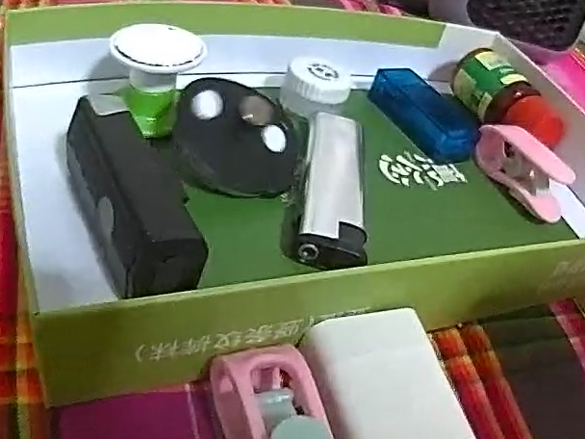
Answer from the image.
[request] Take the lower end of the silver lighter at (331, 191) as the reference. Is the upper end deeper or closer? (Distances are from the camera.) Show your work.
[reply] Ends: upper (336, 113); lower (326, 269)
Axis, lower to upper (right, down, forward): x=0.09, y=-0.64, z=0.76
Result: deeper
